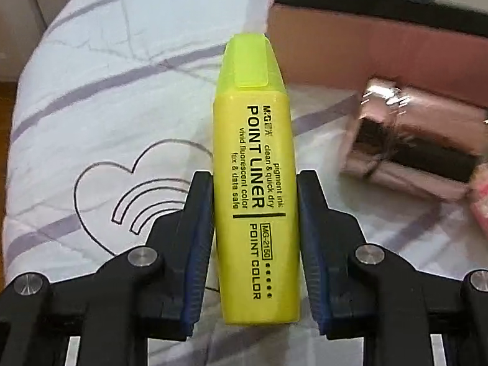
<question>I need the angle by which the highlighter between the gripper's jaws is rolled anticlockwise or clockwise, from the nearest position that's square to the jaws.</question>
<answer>Anticlockwise by 3 degrees.</answer>
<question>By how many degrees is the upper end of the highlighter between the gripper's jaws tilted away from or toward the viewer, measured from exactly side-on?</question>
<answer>Away by 16 degrees.</answer>
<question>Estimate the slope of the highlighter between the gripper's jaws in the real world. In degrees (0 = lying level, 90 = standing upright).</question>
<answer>10 degrees.</answer>
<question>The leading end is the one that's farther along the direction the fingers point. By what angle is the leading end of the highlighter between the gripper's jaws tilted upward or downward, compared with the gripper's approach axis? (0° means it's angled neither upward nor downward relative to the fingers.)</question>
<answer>Up by 46 degrees.</answer>
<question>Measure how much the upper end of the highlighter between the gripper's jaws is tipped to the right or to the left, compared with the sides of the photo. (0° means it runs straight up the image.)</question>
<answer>Left by 2 degrees.</answer>
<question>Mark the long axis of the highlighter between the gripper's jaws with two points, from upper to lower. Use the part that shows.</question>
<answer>(x=248, y=33) and (x=260, y=324)</answer>
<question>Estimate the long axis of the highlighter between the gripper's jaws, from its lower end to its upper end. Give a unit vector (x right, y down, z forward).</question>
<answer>x=-0.03, y=-0.97, z=0.24</answer>
